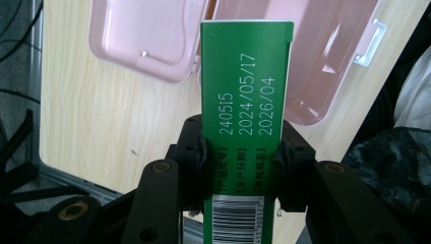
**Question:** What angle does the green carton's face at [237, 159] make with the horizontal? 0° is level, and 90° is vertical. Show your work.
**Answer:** Normal (right, down, forward): [-0.03, 0.22, -0.97]
Up: [-0.16, 0.29, -0.94]
Result: 8°.

